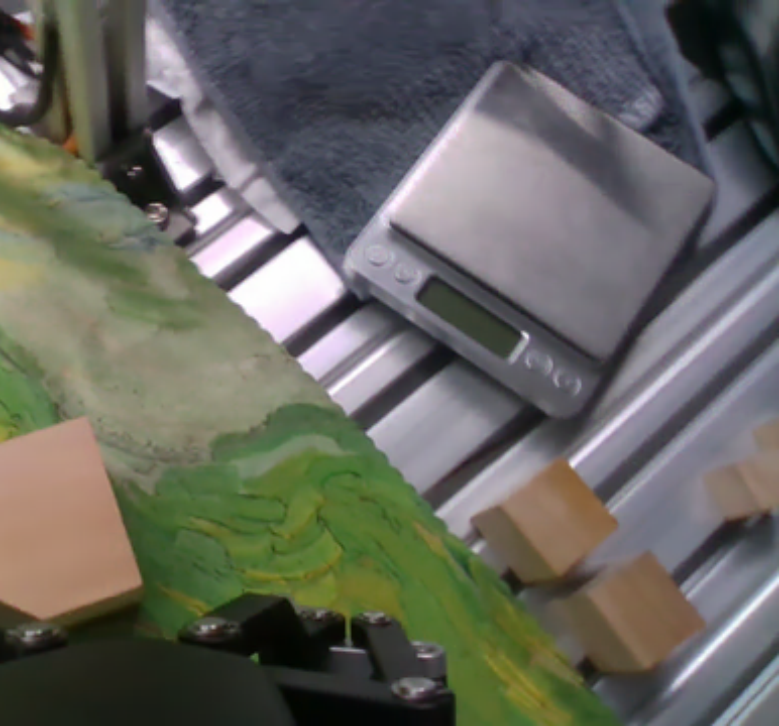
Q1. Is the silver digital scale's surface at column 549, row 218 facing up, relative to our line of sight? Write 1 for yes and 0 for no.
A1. 1

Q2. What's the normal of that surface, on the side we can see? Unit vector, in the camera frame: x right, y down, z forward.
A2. (0.26, -0.31, -0.91)

